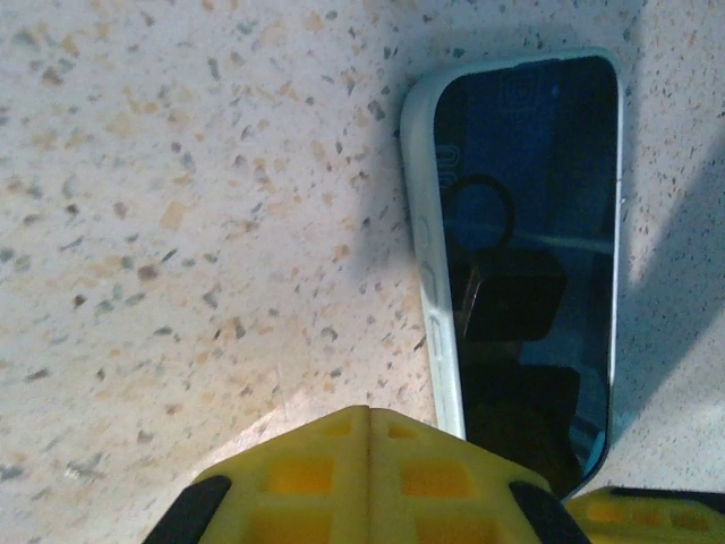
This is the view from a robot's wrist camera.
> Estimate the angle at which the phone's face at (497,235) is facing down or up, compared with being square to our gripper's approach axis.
17 degrees up
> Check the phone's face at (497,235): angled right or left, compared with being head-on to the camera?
right
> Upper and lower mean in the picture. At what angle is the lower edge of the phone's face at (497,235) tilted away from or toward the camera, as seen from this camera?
8 degrees away
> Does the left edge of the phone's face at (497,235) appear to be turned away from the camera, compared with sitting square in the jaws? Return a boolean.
false
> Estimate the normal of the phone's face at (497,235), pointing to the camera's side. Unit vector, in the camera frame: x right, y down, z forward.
x=0.46, y=0.16, z=-0.87
